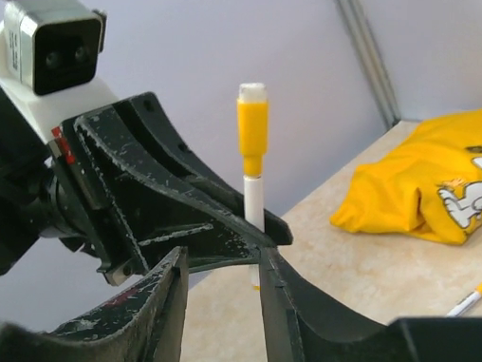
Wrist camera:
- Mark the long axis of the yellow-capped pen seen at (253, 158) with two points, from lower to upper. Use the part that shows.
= (254, 230) and (252, 83)
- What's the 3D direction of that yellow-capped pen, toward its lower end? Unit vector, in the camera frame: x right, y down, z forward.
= (0.03, 0.84, 0.54)
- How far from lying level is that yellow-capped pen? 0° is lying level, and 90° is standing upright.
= 61°.
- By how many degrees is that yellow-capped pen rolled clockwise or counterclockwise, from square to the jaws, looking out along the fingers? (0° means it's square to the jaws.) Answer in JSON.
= {"direction": "counterclockwise", "degrees": 3}
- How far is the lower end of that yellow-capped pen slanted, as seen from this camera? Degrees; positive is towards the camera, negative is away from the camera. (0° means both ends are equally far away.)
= -30
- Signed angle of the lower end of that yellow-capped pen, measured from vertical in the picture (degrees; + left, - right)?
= -1
